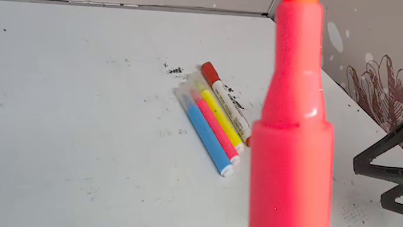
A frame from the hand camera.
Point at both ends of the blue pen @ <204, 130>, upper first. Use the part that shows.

<178, 87> and <229, 173>

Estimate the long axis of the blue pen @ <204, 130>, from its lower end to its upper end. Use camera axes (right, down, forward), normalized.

[-0.41, -0.66, 0.63]

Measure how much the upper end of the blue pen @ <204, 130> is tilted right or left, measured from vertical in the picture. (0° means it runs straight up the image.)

30° left

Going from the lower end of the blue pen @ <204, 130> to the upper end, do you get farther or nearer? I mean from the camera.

farther

